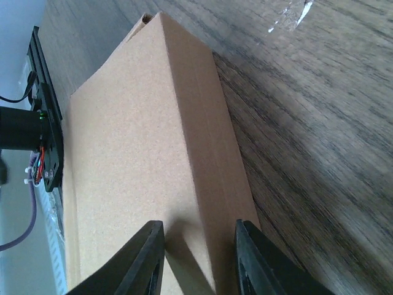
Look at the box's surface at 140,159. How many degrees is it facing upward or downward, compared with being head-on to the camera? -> 5 degrees upward
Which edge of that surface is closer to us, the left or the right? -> the right edge
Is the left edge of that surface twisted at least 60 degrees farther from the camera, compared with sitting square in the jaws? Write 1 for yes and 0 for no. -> 0
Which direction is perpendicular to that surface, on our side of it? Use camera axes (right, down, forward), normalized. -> (-0.66, -0.09, -0.75)
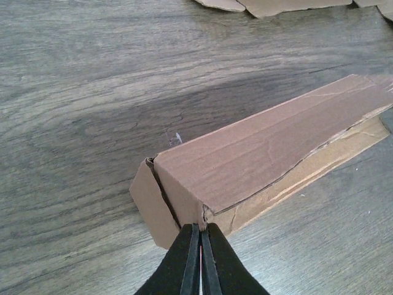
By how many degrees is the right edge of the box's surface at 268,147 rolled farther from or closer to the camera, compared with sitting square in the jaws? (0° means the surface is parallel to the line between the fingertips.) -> 1 degree closer to the camera
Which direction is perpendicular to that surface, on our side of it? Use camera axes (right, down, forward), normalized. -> (-0.03, -0.77, -0.64)
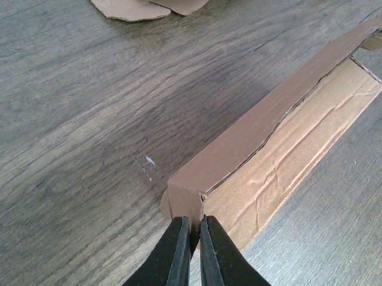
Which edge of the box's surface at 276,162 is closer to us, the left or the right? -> the left edge
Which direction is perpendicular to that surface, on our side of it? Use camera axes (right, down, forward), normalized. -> (0.12, -0.34, -0.93)
